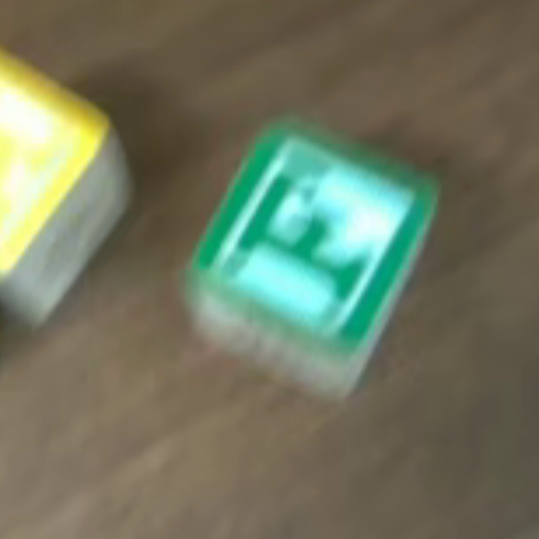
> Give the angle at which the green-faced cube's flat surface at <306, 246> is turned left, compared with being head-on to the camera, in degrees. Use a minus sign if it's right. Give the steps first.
Normal (right, down, forward): [0.00, -0.25, -0.97]
Result: -2
